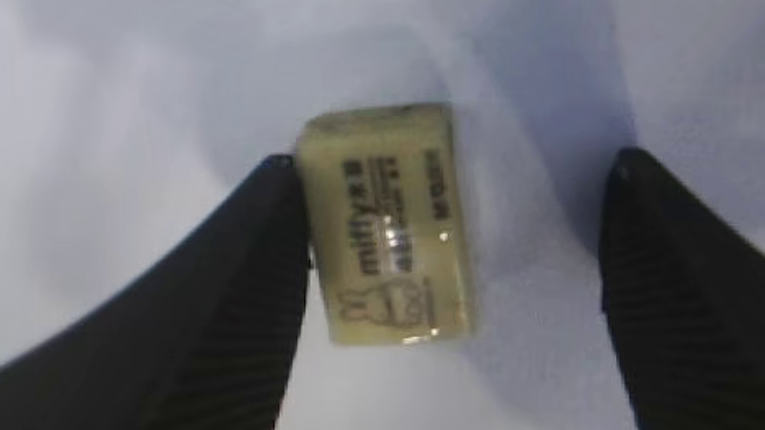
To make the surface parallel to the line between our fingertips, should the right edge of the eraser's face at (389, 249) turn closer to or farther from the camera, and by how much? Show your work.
Normal (right, down, forward): [-0.16, 0.45, -0.88]
Line between the fingertips: [1.00, 0.00, -0.06]
Result: Turn it 6 degrees farther from the camera
